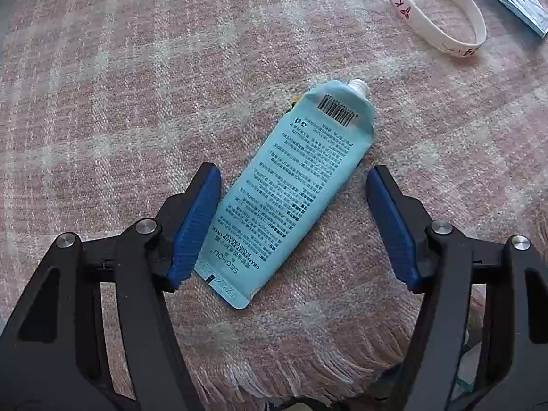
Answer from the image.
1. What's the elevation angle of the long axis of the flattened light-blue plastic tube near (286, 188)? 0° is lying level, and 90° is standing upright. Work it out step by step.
Ends: upper (360, 79); lower (209, 291)
Axis, lower to upper (right, down, forward): [0.57, -0.80, -0.17]
Up: [-0.01, -0.08, -1.00]
Result: 14 degrees
